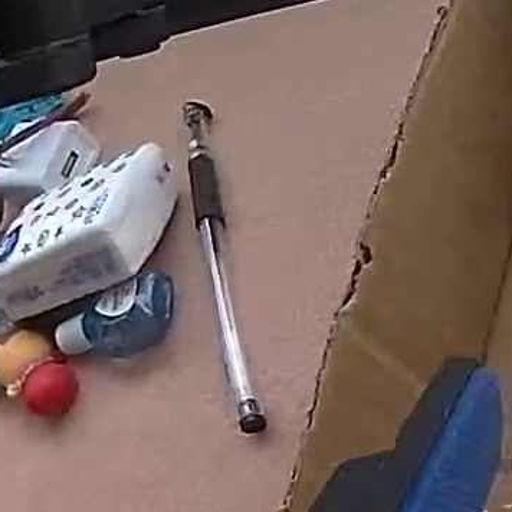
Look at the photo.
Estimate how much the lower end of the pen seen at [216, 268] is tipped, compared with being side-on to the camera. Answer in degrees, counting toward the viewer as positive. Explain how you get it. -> Ends: lower [252, 435]; upper [194, 99]
Axis, upper to lower (right, down, forward): x=0.16, y=0.76, z=-0.63
Result: 40
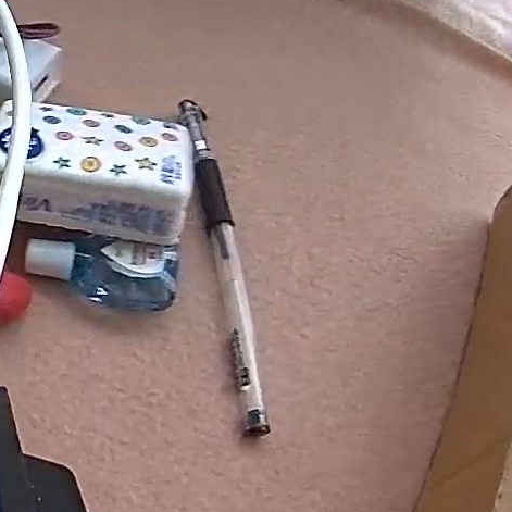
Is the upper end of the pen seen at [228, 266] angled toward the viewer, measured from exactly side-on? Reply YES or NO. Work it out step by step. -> Ends: upper [187, 99]; lower [256, 436]
Axis, lower to upper (right, down, forward): x=-0.21, y=-0.87, z=0.45
Result: NO
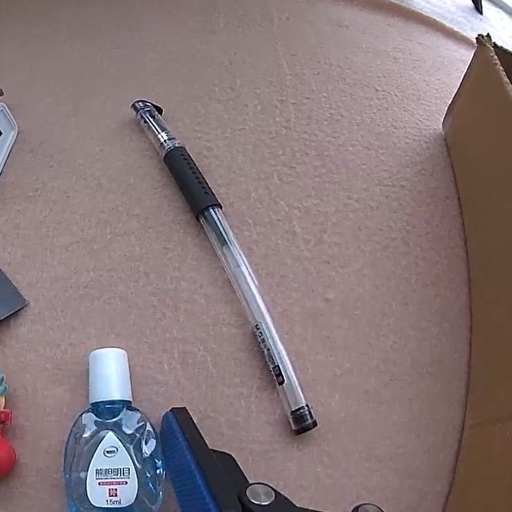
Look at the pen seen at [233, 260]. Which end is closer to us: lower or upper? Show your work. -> Ends: upper [138, 99]; lower [304, 432]
Axis, lower to upper (right, down, forward): x=-0.45, y=-0.84, z=0.30
Result: lower
